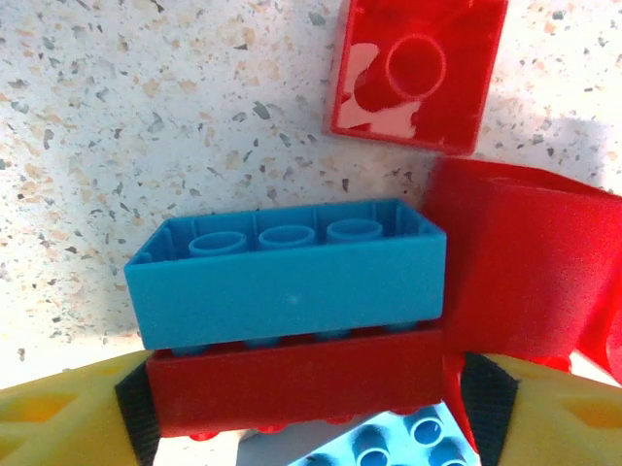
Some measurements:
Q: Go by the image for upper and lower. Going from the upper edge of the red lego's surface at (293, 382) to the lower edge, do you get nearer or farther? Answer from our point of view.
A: Farther
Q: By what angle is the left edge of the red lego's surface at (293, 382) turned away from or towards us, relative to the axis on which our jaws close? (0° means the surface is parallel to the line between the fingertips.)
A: 6° towards
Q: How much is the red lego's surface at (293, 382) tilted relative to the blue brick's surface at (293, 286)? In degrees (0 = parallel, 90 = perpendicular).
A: 0°
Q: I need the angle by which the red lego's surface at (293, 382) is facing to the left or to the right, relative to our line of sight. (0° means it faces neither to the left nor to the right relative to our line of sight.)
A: 3° right
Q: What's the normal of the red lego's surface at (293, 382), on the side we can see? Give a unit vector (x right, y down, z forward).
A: [0.09, 0.24, -0.97]
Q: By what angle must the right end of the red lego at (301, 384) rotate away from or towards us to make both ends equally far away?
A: 0°
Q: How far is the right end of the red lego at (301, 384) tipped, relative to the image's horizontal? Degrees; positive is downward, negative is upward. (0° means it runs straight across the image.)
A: -8
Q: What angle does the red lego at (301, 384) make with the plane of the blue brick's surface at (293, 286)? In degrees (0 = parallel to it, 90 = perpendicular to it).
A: 0°
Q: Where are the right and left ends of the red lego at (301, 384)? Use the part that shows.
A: (448, 363) and (146, 404)
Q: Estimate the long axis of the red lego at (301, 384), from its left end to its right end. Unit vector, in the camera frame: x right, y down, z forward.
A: [0.99, -0.11, 0.07]
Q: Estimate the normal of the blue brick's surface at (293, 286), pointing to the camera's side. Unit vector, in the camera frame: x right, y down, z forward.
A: [0.09, 0.24, -0.97]
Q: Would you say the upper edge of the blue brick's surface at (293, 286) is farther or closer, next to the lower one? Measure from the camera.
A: Closer
